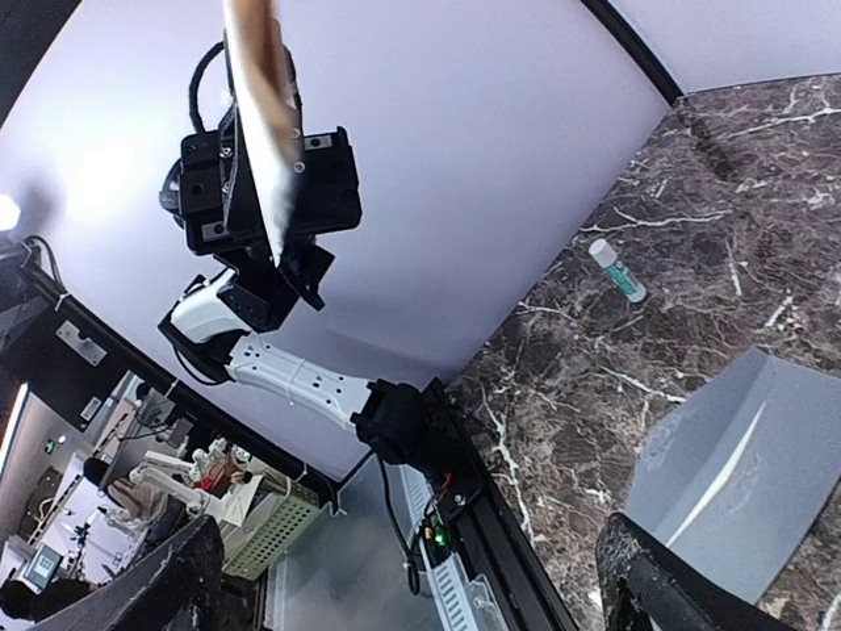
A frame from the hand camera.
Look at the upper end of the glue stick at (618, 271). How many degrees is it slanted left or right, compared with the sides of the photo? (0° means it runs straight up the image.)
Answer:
left by 40 degrees
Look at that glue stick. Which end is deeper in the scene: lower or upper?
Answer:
lower
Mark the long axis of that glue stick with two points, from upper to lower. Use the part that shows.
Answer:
(593, 242) and (642, 301)
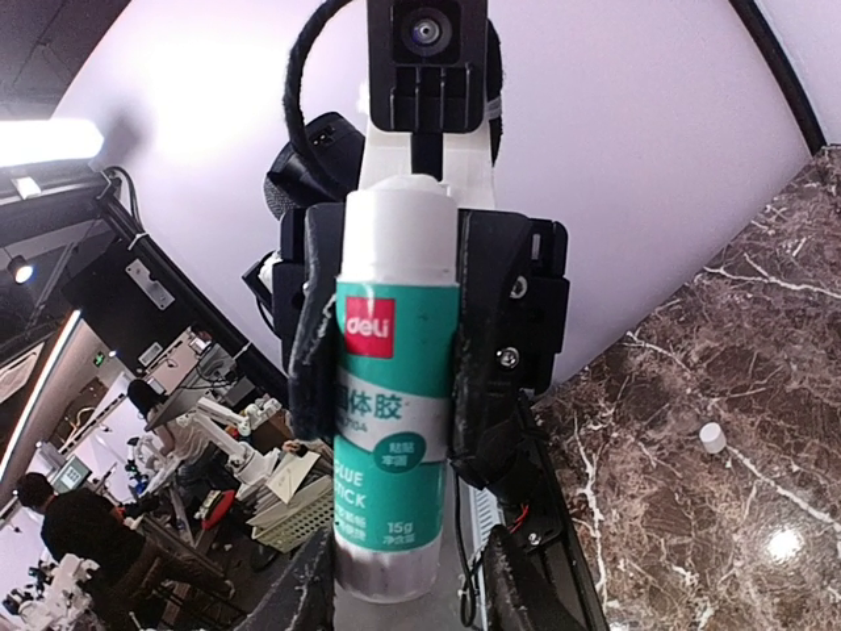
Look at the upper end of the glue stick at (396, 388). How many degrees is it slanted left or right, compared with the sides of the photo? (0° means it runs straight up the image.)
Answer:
right by 3 degrees
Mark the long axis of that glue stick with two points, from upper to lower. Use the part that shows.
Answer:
(409, 174) and (384, 603)
